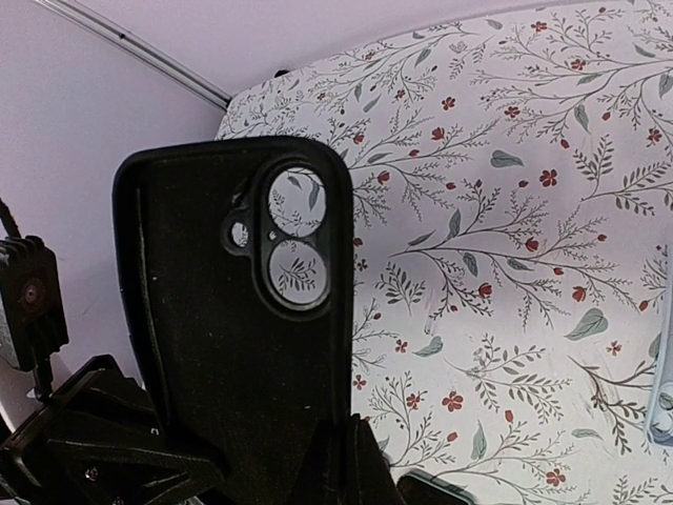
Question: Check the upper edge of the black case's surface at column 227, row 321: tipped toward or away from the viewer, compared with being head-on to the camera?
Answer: Toward.

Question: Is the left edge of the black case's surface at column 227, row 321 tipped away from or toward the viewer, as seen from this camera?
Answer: Away.

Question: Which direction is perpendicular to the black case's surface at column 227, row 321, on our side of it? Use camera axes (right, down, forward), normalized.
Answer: [-0.29, 0.23, -0.93]

